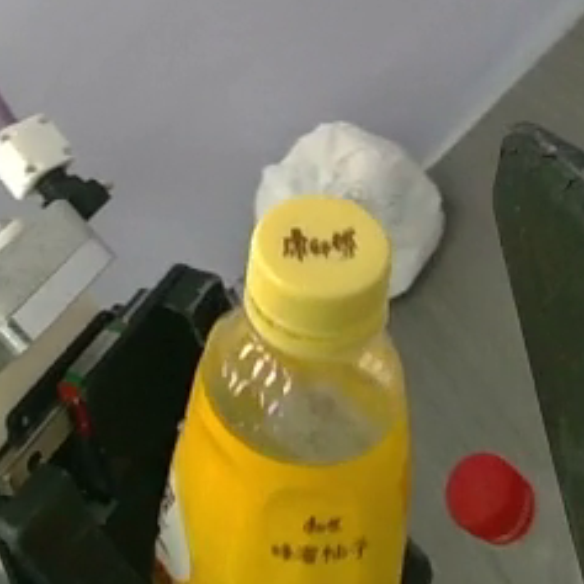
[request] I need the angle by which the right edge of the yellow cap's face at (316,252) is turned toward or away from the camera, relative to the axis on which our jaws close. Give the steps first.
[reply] Normal (right, down, forward): [0.06, -0.50, -0.86]
Line between the fingertips: [1.00, 0.00, 0.07]
Result: 0 degrees
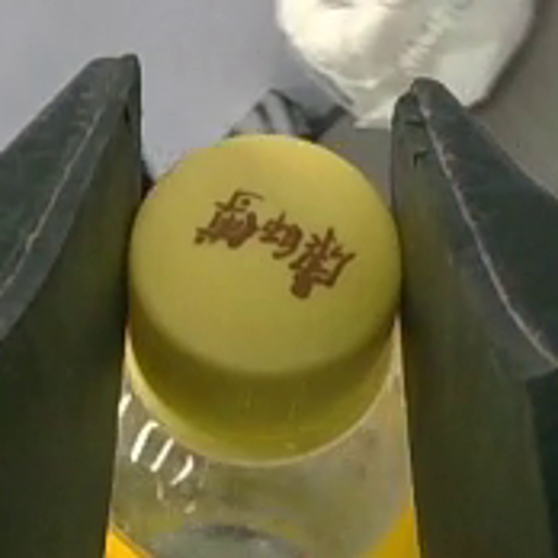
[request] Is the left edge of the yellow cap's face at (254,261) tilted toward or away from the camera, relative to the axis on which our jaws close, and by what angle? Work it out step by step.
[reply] Normal (right, down, forward): [0.06, -0.40, -0.92]
Line between the fingertips: [1.00, 0.01, -0.01]
Result: toward by 3 degrees
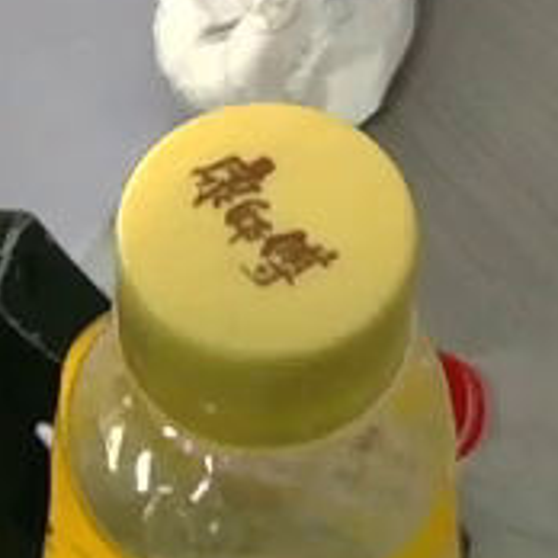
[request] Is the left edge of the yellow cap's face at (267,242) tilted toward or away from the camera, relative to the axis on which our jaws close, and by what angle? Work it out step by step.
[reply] Normal (right, down, forward): [0.05, -0.34, -0.94]
Line between the fingertips: [1.00, 0.01, -0.02]
Result: toward by 4 degrees
